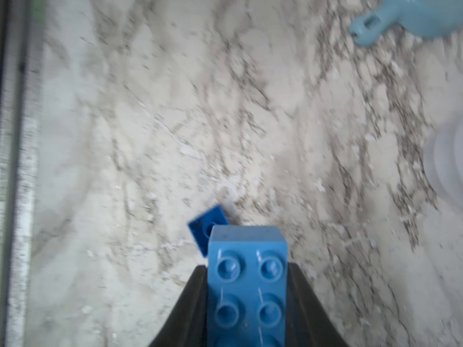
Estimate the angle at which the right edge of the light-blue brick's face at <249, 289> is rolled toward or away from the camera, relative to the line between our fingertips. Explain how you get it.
Normal (right, down, forward): [0.05, -0.01, -1.00]
Line between the fingertips: [1.00, 0.01, -0.05]
Result: Away by 6 deg
